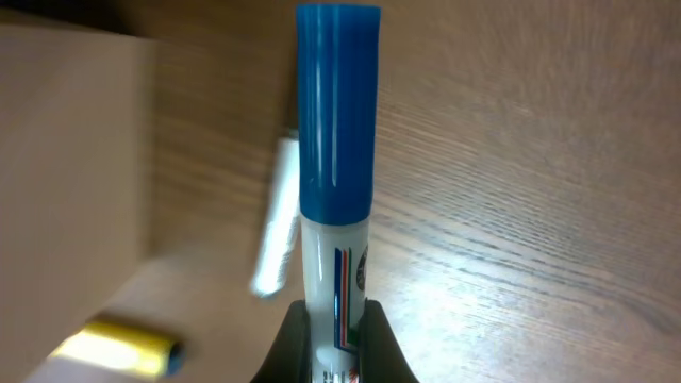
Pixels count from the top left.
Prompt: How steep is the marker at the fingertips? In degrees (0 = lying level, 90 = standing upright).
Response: 1°

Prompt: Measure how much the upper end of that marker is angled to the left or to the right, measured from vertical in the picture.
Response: right by 1°

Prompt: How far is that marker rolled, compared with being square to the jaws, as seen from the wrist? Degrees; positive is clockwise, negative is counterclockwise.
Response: 0

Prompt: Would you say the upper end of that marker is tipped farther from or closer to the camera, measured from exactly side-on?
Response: closer

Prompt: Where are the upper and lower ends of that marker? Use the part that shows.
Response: [338, 4] and [334, 382]

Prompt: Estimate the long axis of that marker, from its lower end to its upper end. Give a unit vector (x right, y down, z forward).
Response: x=0.01, y=-0.93, z=-0.36

